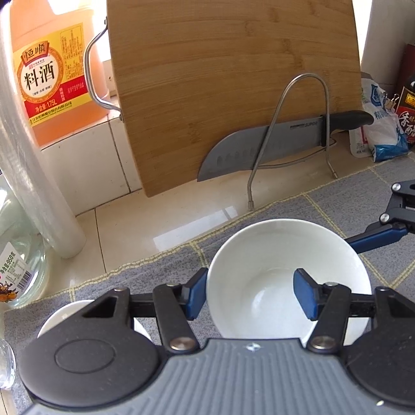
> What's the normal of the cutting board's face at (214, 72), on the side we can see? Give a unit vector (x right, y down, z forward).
[0.42, 0.34, -0.84]
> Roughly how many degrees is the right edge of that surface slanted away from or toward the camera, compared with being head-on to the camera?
Away by 26 deg.
